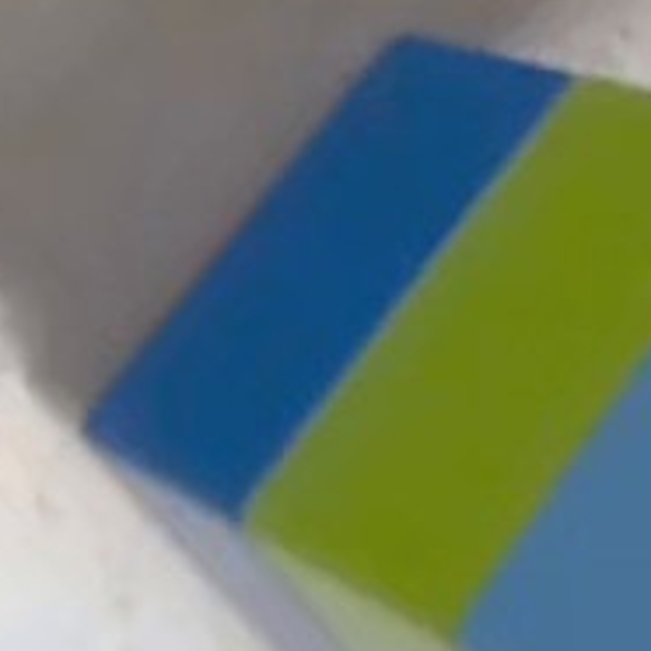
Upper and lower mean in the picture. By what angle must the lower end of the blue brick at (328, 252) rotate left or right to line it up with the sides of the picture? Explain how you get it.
Ends: lower (145, 487); upper (505, 26)
Result: Turn it 38° right

